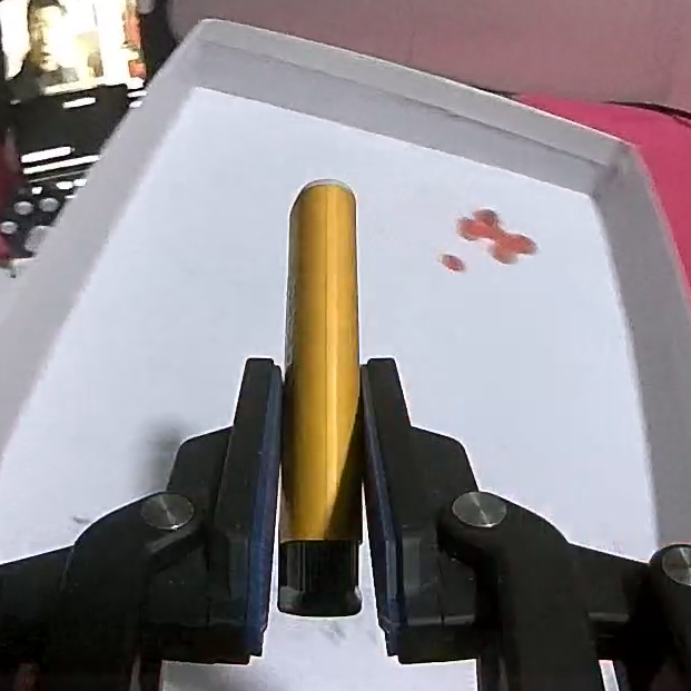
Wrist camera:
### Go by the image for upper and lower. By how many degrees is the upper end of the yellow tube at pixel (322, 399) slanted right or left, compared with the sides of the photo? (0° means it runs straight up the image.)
0°

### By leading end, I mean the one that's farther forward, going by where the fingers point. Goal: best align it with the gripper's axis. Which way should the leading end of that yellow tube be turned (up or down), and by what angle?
turn it down by 39°

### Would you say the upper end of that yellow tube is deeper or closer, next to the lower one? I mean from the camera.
deeper

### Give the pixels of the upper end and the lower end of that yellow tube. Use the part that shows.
(320, 183) and (323, 614)

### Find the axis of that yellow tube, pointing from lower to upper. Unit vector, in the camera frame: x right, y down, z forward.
(-0.03, -0.90, 0.43)

